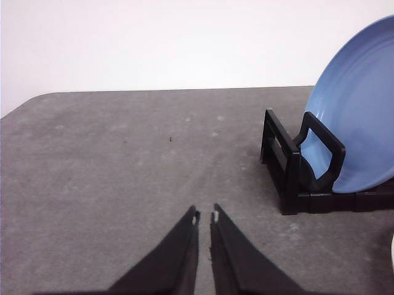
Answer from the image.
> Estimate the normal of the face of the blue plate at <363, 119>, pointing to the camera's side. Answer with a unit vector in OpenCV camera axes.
(-0.94, -0.27, -0.19)
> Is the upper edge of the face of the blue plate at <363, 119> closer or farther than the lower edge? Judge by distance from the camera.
farther
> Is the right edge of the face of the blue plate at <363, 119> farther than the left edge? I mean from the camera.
no
